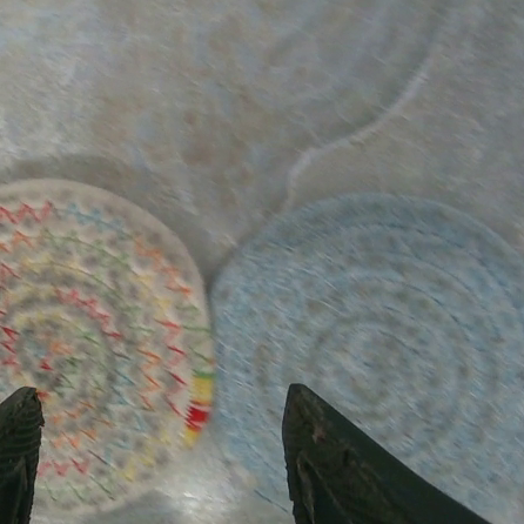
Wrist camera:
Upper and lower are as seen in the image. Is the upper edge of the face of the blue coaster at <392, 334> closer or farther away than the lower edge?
Closer
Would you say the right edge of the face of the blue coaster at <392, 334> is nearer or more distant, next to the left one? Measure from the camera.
More distant
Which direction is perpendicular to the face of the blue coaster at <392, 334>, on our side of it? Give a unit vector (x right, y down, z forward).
[0.12, 0.13, -0.98]
